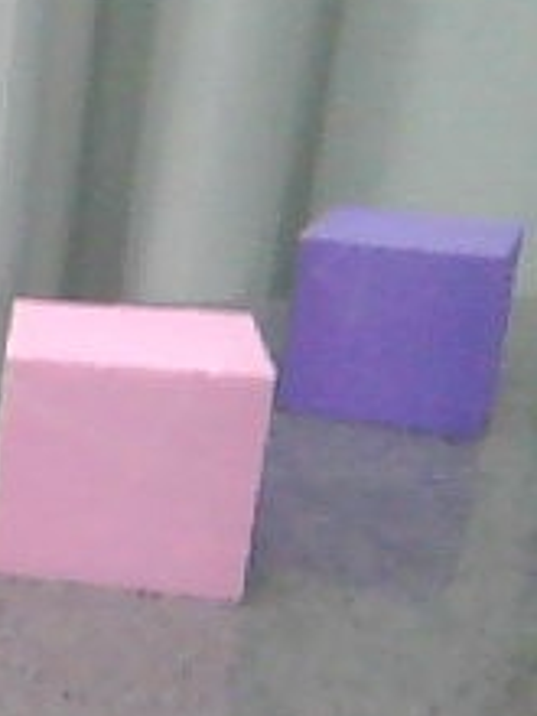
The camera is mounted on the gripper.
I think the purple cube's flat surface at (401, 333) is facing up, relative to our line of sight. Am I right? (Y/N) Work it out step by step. Normal (right, down, forward): [-0.21, 0.23, -0.95]
Result: N
